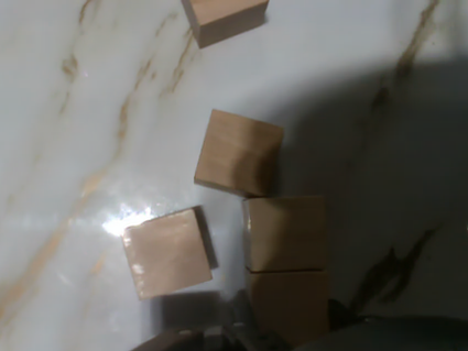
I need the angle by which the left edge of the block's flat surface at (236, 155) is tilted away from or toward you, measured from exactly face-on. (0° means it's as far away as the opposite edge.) Toward by 6°.
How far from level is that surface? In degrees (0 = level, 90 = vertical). 5°.
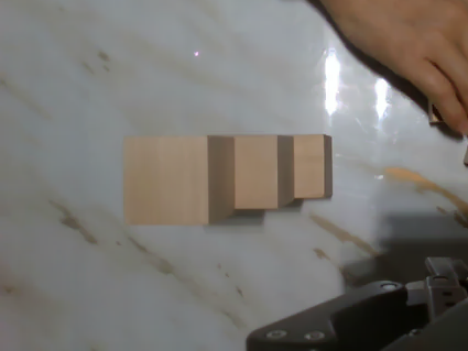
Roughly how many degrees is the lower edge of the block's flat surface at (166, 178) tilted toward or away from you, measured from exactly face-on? Away by 1°.
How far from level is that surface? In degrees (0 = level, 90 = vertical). 2°.
